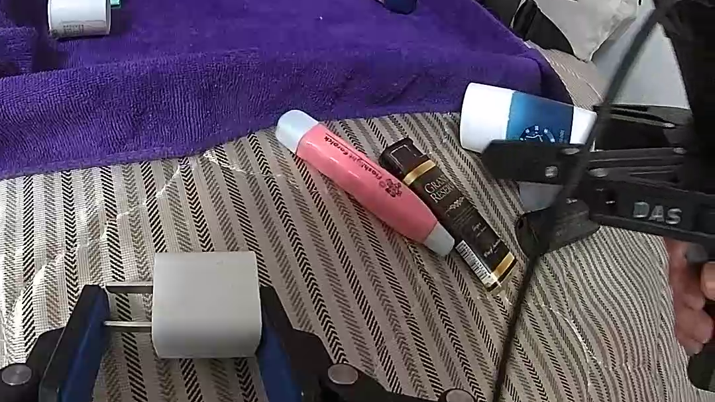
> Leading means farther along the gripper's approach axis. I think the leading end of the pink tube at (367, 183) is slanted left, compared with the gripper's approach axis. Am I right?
Yes
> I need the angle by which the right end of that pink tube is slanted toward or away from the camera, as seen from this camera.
Toward the camera by 4 degrees
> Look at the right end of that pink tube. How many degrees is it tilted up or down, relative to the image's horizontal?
Down by 38 degrees
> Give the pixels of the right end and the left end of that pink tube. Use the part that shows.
(450, 252) and (280, 118)
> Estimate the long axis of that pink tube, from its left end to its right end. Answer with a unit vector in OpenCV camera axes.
[0.79, 0.61, -0.06]
